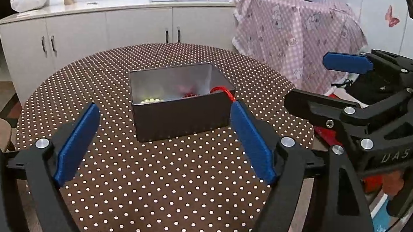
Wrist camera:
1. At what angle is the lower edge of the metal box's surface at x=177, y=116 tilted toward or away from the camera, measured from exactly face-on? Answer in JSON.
{"direction": "away", "degrees": 40}
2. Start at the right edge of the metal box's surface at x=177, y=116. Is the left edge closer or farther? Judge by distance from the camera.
Closer.
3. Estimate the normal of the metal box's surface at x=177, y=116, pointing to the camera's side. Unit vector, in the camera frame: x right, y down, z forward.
(0.38, 0.61, -0.69)
